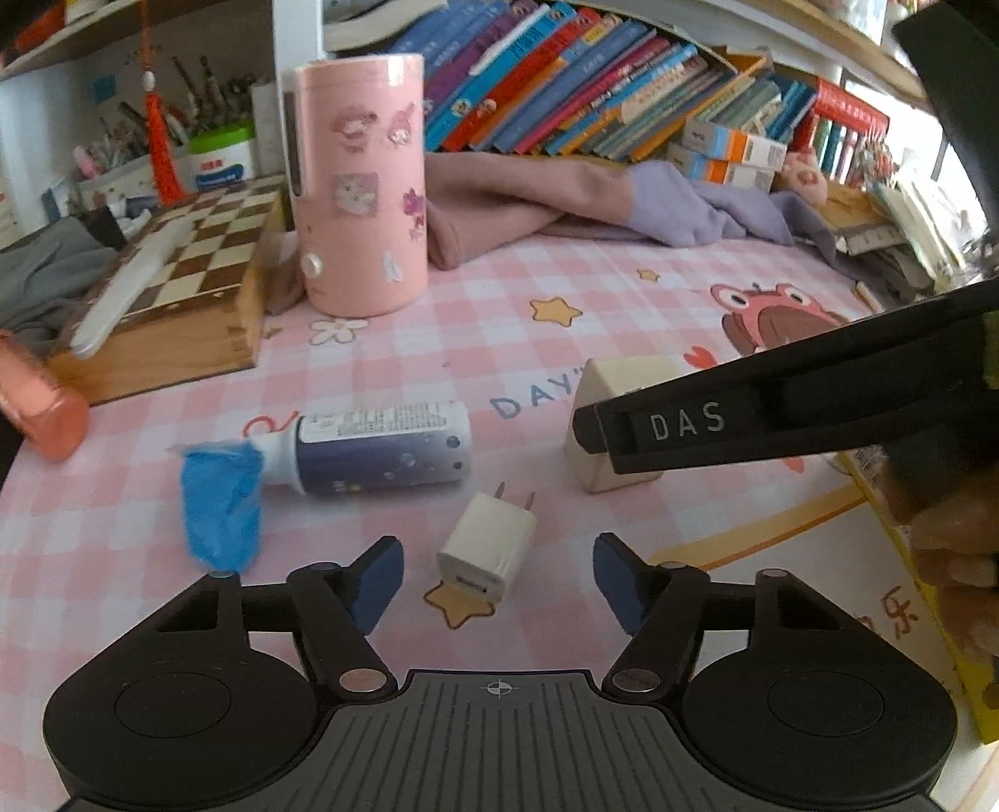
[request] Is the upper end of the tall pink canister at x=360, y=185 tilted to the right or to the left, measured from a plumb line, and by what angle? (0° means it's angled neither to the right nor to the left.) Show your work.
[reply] Ends: upper x=366, y=55; lower x=363, y=317
Axis, lower to upper (right, down, forward): [0.13, -0.73, -0.67]
Up: [0.06, -0.72, -0.69]
Result: 4 degrees right
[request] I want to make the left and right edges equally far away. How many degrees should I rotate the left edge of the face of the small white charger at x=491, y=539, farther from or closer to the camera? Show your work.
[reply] Normal (right, down, forward): [0.10, -0.70, -0.71]
Result: Turn it 6 degrees farther from the camera
